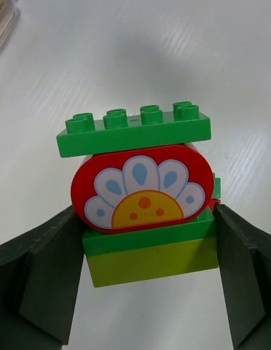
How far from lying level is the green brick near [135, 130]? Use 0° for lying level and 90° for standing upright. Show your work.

Ends: right [210, 121]; left [56, 139]
Axis, left to right (right, down, forward): (0.99, -0.13, -0.03)
Up: (0.05, -0.01, -1.00)
Result: 5°

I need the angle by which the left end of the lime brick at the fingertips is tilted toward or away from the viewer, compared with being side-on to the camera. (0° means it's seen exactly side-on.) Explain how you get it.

Ends: left [88, 274]; right [218, 251]
Axis, right to left (right, down, forward): (-0.99, 0.16, 0.05)
Result: 2° away

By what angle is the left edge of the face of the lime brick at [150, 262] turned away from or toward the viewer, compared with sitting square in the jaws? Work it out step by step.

Normal (right, down, forward): (0.01, 0.37, -0.93)
Line between the fingertips: (1.00, -0.01, -0.10)
Result: 6° toward

